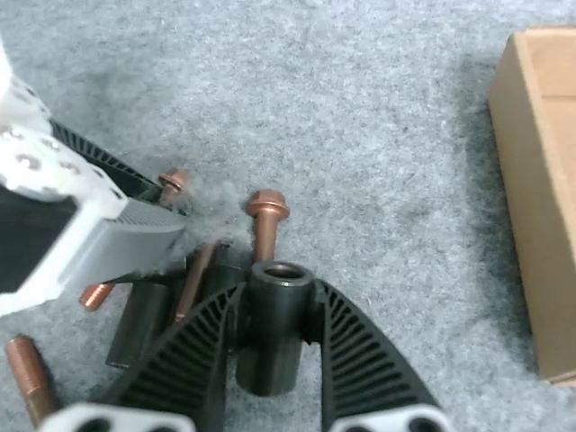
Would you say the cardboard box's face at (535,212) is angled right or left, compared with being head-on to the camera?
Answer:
Left.
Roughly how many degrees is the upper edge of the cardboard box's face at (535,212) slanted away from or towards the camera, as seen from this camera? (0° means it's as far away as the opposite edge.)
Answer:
Away by 5 degrees.
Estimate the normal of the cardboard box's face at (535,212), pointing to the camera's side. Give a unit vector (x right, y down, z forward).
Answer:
[-0.99, -0.04, 0.13]
